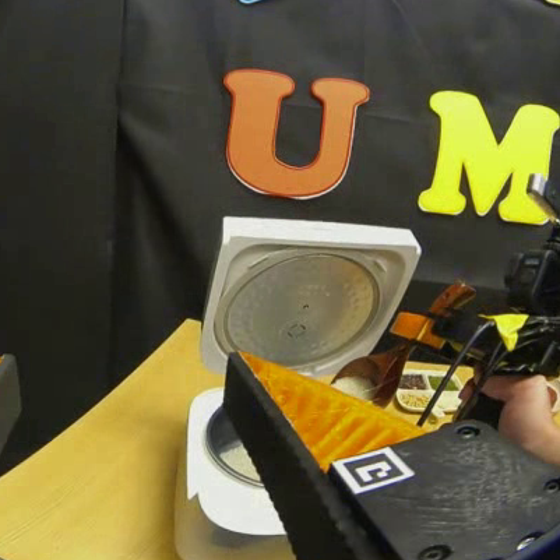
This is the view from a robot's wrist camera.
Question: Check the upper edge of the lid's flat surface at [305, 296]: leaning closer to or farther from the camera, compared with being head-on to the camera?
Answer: Closer

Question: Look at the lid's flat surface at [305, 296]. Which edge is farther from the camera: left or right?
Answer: Right

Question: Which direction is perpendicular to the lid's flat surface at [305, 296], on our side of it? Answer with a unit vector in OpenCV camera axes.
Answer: [0.16, 0.61, -0.78]

